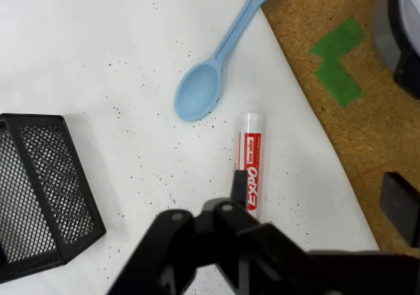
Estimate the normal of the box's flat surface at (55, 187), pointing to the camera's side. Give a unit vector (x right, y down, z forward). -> (0.93, -0.28, -0.23)
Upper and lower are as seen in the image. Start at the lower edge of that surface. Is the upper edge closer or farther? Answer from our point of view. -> Farther
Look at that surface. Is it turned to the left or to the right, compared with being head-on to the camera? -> Right
